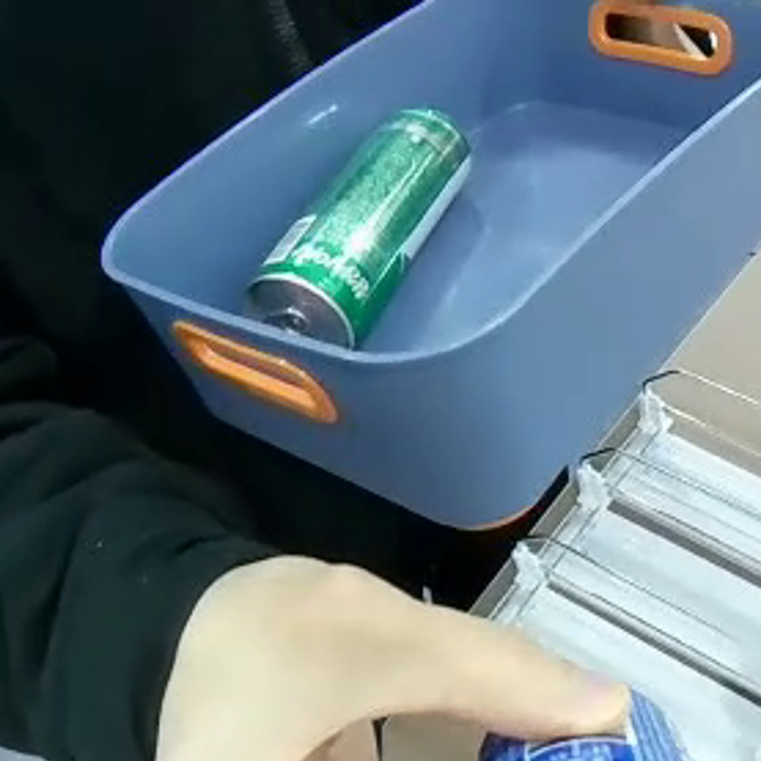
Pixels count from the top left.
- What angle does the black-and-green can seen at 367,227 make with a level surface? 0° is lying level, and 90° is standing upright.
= 3 degrees
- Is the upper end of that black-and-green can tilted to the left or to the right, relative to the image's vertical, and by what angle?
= Right by 36 degrees
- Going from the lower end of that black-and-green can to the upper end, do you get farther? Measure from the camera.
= Yes
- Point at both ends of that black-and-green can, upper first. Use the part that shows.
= 449,118 and 290,339
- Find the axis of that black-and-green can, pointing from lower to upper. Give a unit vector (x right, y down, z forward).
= x=0.41, y=-0.72, z=0.56
